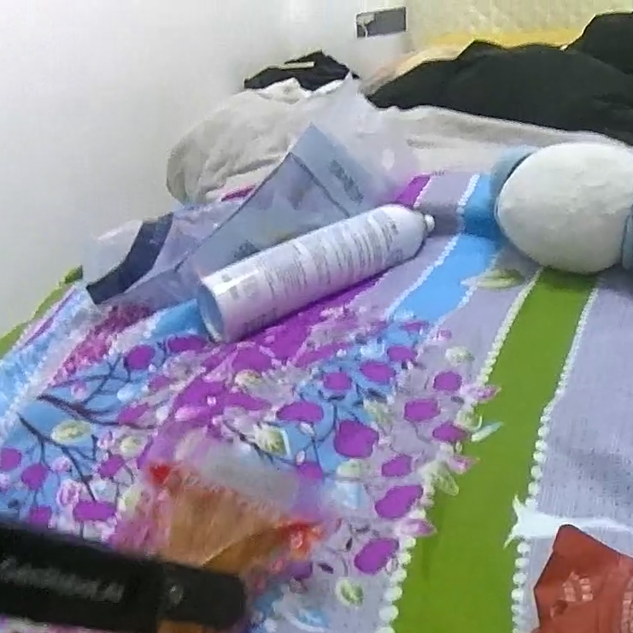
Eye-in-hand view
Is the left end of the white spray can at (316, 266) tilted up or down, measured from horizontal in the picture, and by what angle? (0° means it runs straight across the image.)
down by 24°
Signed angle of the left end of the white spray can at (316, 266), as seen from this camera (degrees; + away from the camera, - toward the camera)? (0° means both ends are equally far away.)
-29
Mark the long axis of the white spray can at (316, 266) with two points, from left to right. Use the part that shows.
(204, 321) and (432, 219)
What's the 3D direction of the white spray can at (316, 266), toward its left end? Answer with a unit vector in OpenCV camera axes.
x=-0.81, y=0.38, z=-0.44
